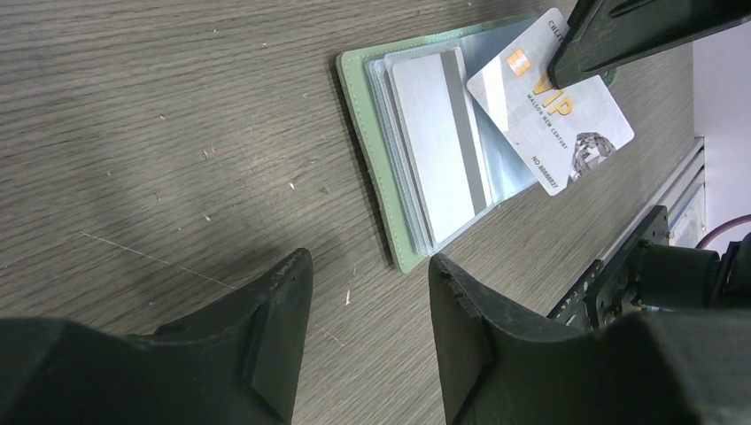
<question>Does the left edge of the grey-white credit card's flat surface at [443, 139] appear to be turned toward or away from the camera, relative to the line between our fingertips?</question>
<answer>Toward the camera</answer>
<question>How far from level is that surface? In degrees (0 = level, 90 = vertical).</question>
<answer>3°</answer>
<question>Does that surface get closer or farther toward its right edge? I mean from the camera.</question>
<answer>Farther</answer>
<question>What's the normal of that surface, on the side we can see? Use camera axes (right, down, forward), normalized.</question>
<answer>(0.63, 0.02, -0.77)</answer>
